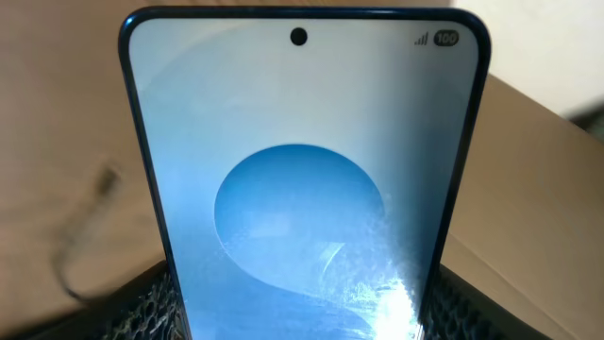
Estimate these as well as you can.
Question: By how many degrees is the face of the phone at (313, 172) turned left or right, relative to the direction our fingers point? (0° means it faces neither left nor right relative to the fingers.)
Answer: 2 deg left

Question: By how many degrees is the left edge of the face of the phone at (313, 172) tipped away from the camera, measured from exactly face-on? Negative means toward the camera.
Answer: 0

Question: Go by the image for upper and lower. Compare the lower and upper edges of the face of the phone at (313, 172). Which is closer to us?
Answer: upper

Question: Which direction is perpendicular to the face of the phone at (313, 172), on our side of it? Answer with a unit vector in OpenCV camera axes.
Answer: [-0.04, 0.38, -0.92]

